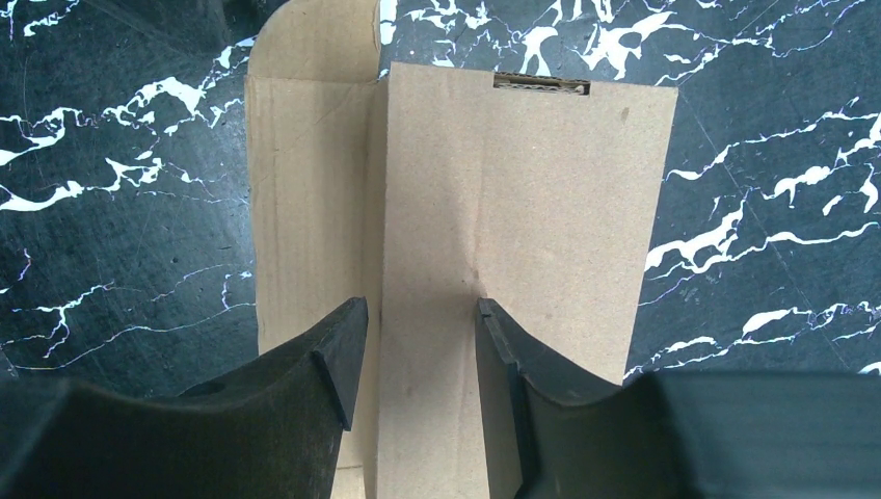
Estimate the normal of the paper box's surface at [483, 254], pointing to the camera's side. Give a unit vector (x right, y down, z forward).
[0.11, 0.25, -0.96]
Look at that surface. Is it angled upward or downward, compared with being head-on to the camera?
down
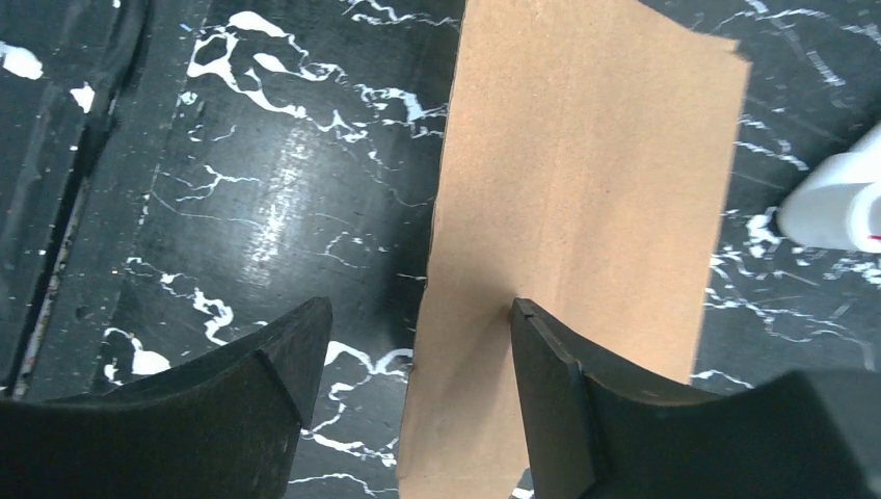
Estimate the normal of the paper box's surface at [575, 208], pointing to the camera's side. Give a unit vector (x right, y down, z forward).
[0.40, 0.13, -0.91]
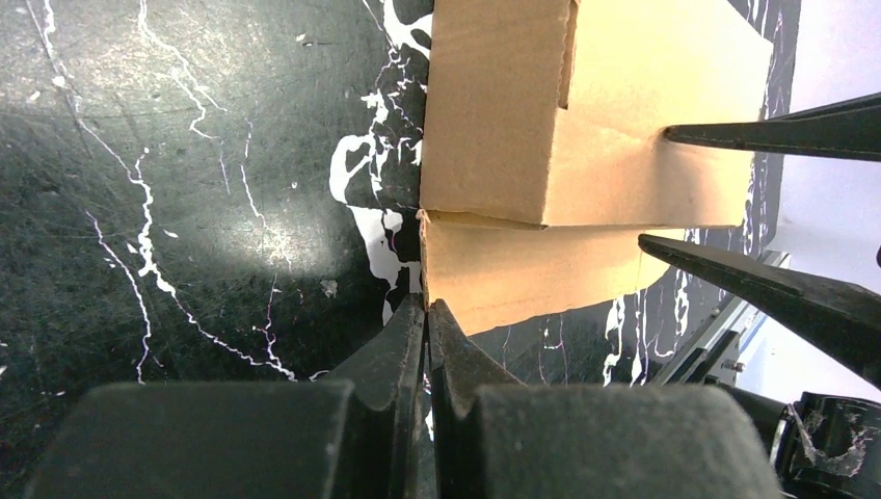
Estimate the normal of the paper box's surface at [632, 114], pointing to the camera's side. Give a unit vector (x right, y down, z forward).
[0.66, 0.19, -0.73]
